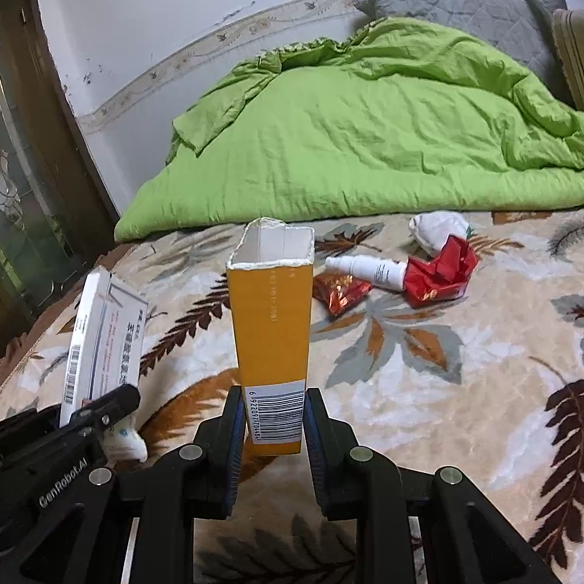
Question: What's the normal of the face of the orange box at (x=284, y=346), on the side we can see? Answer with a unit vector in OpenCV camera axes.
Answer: x=0.09, y=0.47, z=-0.88

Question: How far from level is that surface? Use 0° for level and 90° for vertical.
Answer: 89°

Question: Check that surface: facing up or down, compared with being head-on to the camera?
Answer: down

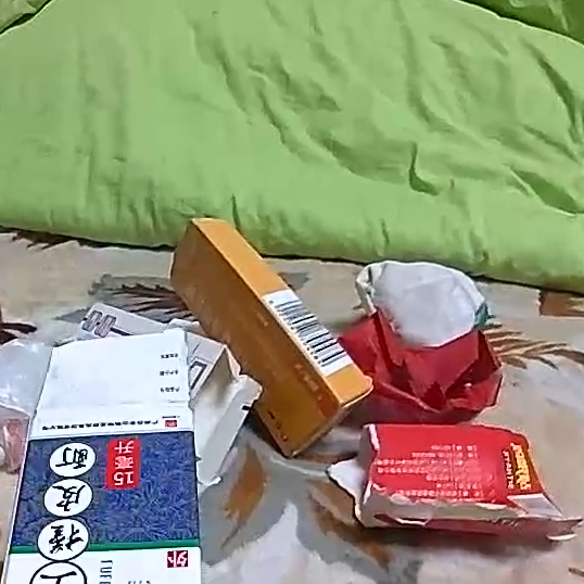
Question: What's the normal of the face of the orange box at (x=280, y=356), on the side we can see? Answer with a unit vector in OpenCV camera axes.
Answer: x=-0.62, y=0.20, z=-0.76

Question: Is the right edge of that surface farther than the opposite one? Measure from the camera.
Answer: nope

